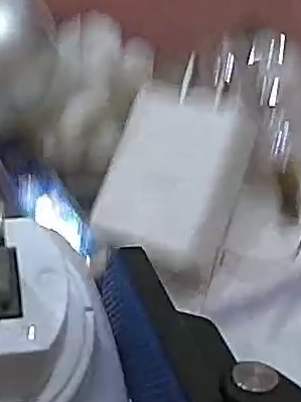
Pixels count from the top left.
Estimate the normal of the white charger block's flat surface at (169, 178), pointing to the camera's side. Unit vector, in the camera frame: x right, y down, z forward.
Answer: (-0.31, -0.25, -0.92)
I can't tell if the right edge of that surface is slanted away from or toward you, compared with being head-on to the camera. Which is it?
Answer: toward me
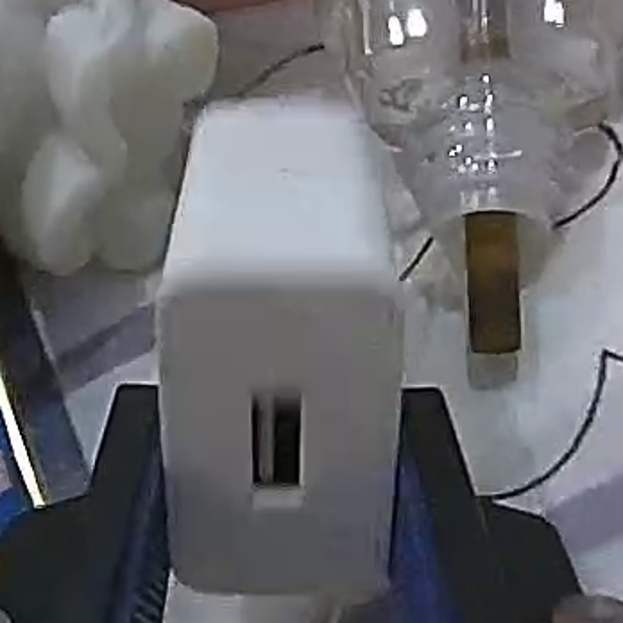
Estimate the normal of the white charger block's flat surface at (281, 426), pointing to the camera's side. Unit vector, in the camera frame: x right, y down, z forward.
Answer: (-0.03, 0.38, -0.92)
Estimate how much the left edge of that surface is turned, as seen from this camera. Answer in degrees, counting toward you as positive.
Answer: -4
